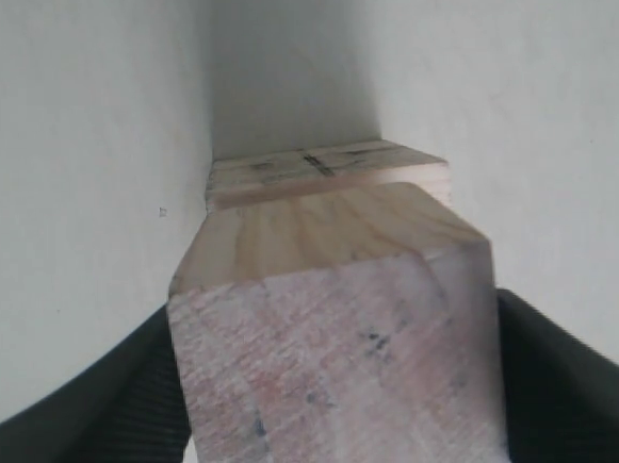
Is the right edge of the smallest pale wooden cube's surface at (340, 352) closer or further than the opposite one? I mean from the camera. Further.
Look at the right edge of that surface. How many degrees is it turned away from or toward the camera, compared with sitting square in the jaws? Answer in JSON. {"direction": "away", "degrees": 10}
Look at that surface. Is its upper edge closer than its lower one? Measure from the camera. Yes.
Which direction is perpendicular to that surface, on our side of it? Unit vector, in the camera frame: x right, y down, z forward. [0.14, 0.16, -0.98]
